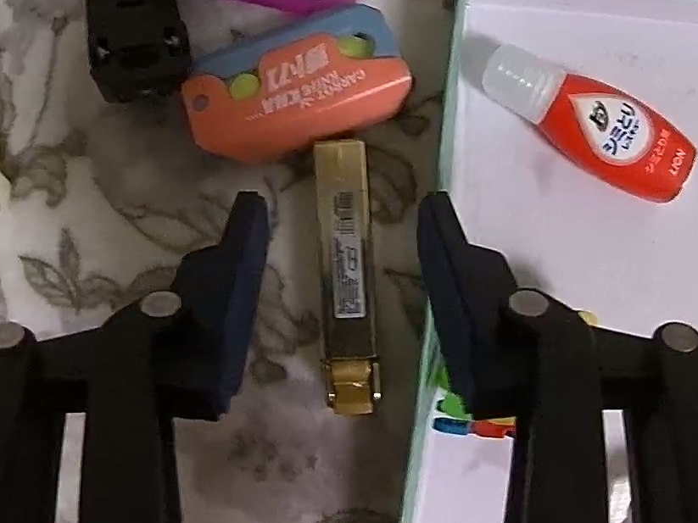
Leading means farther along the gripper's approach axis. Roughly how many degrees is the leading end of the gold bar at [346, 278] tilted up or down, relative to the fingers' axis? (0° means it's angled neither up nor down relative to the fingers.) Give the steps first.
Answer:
Ends: upper [339, 140]; lower [352, 414]
Axis, lower to upper (right, down, forward): [-0.05, -1.00, 0.02]
Fingers: [-0.02, -0.58, 0.81]
Result: up by 53 degrees
